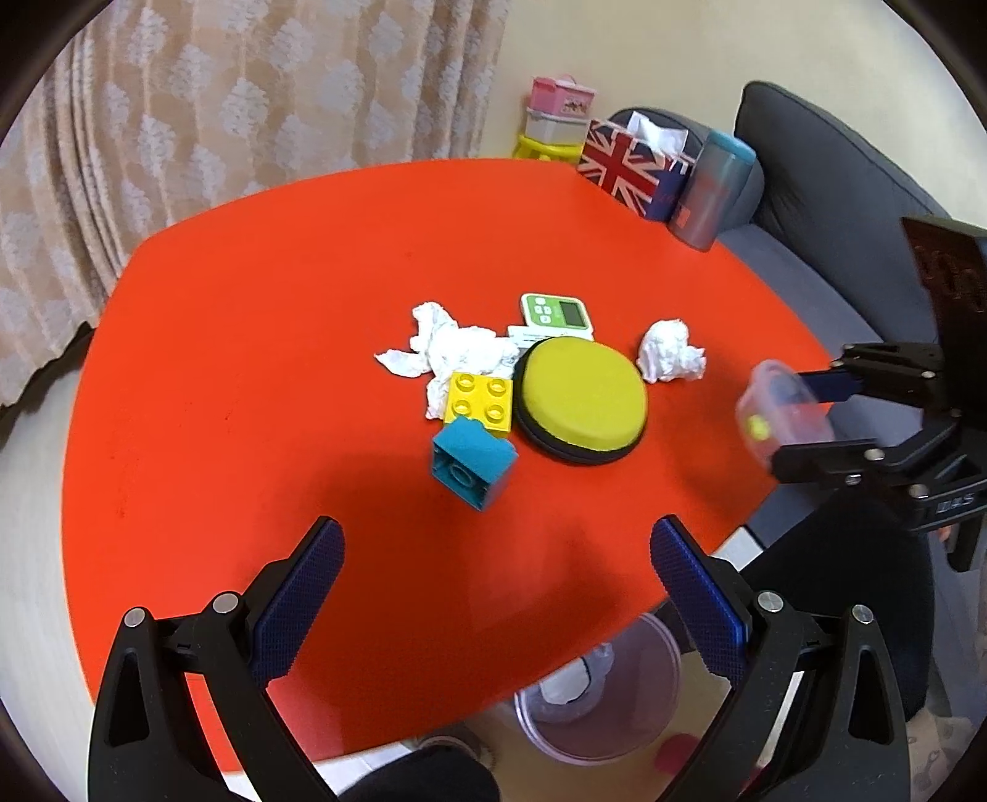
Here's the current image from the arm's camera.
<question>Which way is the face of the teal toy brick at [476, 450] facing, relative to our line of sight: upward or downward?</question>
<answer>Upward.</answer>
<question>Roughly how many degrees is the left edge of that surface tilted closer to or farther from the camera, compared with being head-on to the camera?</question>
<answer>Closer to the camera by 7 degrees.</answer>
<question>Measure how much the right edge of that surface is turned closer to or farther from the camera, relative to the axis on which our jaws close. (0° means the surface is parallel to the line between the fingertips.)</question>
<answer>Farther from the camera by 8 degrees.</answer>
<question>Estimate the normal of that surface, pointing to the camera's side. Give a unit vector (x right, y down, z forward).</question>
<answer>x=0.14, y=-0.60, z=-0.79</answer>
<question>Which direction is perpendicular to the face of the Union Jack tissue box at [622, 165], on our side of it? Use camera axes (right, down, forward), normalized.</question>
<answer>x=-0.90, y=0.27, z=-0.35</answer>
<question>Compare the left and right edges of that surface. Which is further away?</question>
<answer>The left edge.</answer>
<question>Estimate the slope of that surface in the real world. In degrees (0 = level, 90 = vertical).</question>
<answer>89 degrees.</answer>
